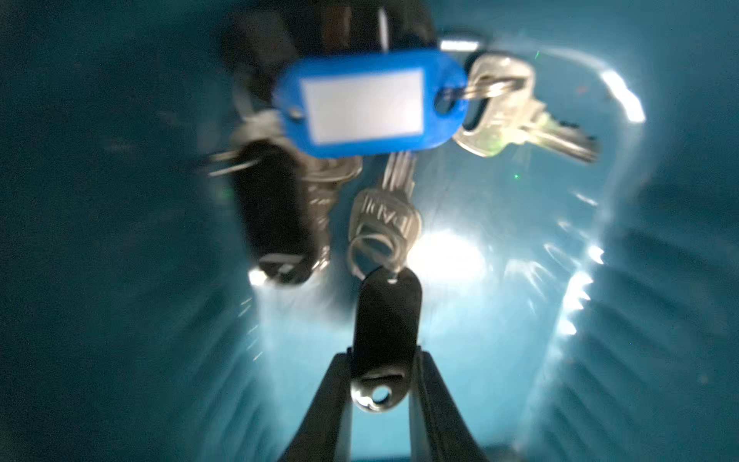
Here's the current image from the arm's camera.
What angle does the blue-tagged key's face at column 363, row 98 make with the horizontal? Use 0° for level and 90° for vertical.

10 degrees

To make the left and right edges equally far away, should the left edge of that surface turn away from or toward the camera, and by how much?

turn it away from the camera by 1 degree

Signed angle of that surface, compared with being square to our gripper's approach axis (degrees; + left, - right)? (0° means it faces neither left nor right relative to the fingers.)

-3

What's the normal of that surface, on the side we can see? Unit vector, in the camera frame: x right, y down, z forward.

[0.04, 0.30, -0.95]

